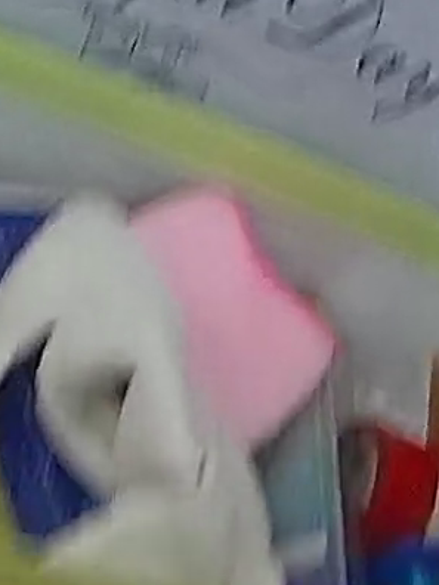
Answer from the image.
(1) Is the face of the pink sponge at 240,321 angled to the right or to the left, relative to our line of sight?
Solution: Right
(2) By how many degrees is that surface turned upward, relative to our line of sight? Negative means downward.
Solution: 29
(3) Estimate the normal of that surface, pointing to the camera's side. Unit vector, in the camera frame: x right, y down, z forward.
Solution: x=0.33, y=-0.47, z=-0.82
